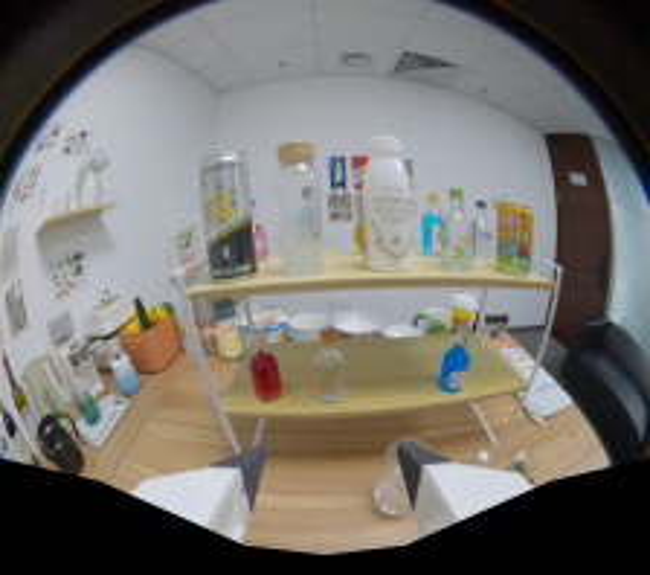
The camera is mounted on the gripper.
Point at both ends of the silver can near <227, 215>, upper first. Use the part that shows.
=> <224, 154> and <233, 278>
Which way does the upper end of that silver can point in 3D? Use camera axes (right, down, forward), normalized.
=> [-0.03, -0.96, -0.29]
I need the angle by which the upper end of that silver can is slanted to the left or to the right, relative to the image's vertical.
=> Left by 4°
